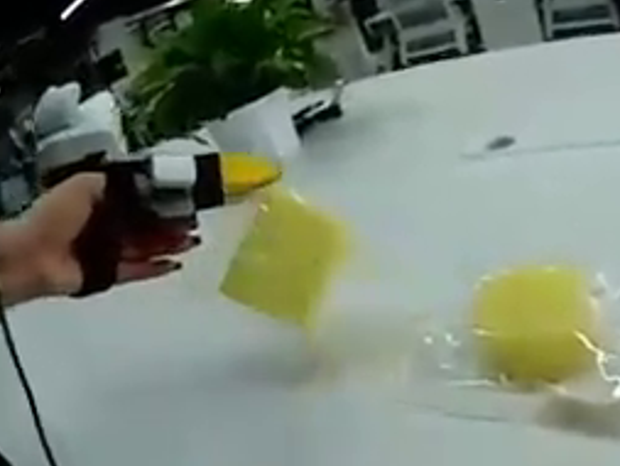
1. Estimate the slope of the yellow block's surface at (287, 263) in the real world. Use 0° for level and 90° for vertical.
55°.
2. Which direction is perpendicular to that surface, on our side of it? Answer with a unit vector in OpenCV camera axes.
x=-0.09, y=-0.18, z=-0.98
